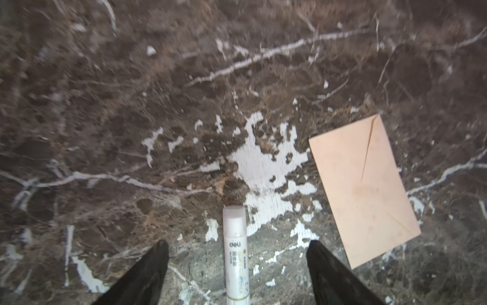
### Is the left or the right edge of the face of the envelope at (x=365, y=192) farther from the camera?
right

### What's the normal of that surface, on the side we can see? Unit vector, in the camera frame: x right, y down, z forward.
(0.16, -0.10, -0.98)

